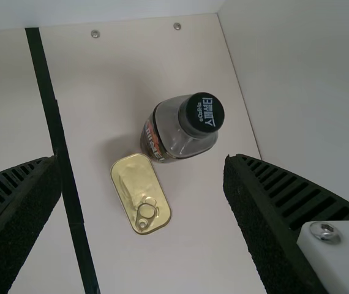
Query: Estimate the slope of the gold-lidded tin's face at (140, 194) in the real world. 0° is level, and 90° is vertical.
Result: 4 degrees
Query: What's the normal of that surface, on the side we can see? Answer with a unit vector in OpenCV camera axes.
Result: [0.25, -0.12, -0.96]
